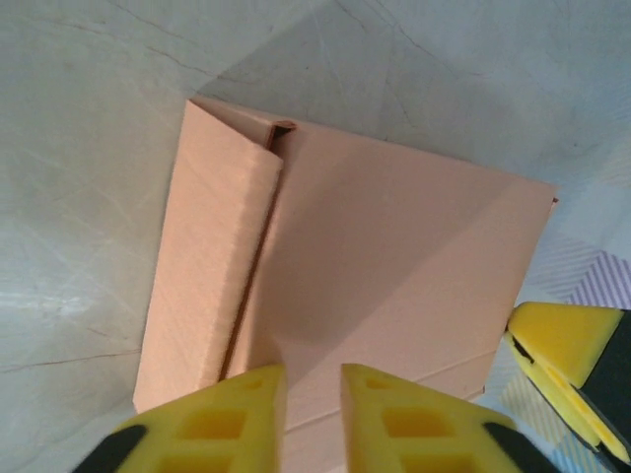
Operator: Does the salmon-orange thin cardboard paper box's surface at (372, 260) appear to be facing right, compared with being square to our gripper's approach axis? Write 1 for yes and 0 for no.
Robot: 1
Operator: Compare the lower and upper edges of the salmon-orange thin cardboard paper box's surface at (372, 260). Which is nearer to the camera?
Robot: Upper.
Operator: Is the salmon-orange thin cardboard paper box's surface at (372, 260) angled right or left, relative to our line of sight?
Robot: Right.
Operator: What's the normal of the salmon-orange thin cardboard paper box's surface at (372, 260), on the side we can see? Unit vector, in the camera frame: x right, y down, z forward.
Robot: [0.62, 0.31, -0.72]
